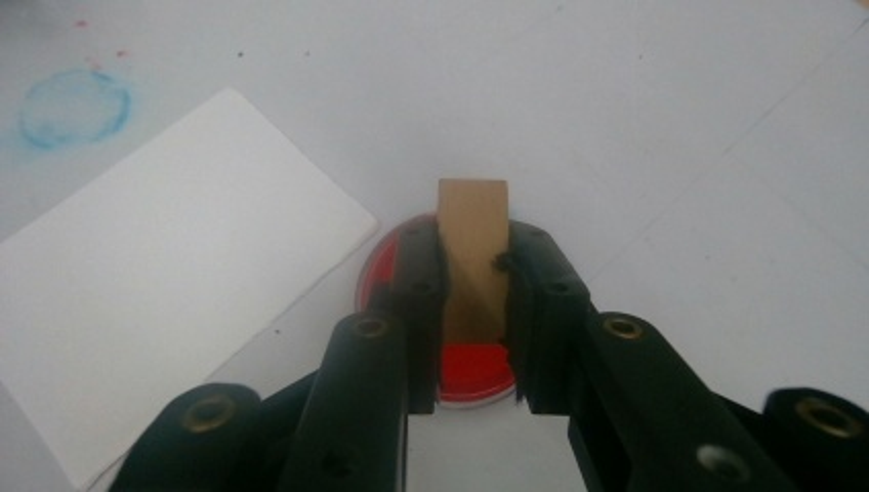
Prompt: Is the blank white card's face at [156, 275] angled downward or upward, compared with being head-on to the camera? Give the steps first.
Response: Normal (right, down, forward): [0.06, -0.34, -0.94]
Result: Up

